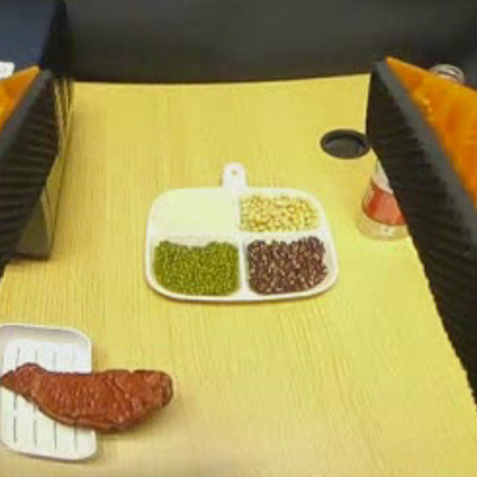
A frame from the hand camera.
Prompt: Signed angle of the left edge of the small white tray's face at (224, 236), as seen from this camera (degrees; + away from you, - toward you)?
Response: -2

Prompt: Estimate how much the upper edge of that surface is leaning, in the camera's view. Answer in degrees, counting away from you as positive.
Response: 32

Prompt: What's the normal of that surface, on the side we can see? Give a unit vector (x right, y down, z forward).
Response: [0.05, -0.52, -0.85]

